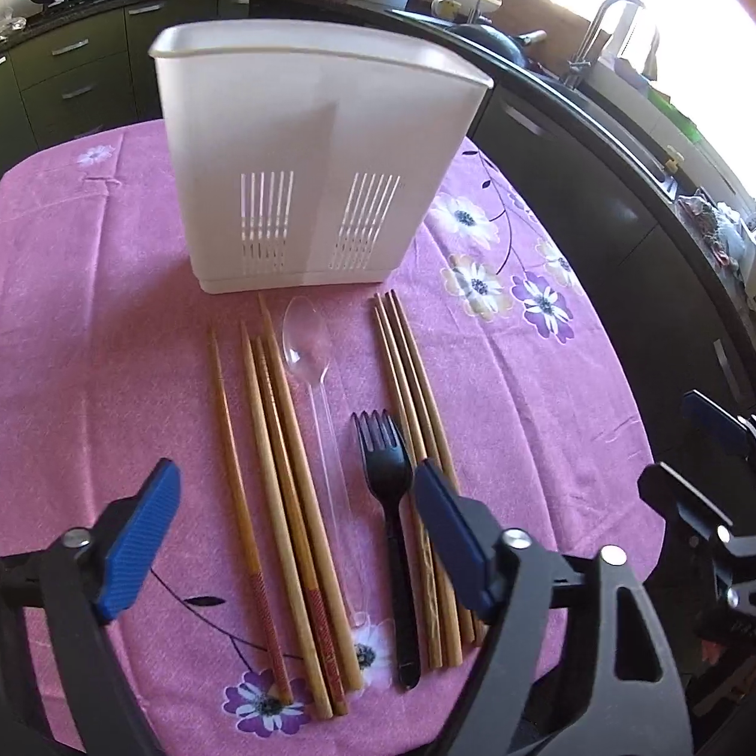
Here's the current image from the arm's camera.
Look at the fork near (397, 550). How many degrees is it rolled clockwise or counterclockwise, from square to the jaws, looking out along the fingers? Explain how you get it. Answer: Ends: upper (376, 409); lower (409, 688)
Axis, lower to upper (right, down, forward): x=-0.19, y=-0.94, z=0.29
Fingers: x=-0.22, y=-0.28, z=0.93
Result: Counterclockwise by 8 deg.
